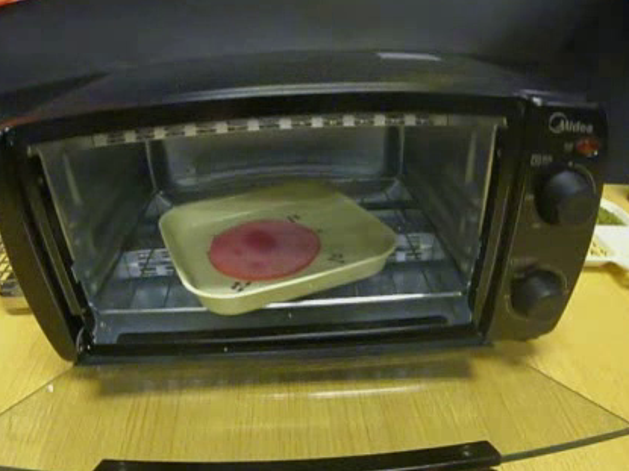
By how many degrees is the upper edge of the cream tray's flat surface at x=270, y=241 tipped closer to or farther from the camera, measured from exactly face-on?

57° farther from the camera.

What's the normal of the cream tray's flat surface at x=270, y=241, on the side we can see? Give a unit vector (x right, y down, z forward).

(-0.04, -0.84, -0.53)

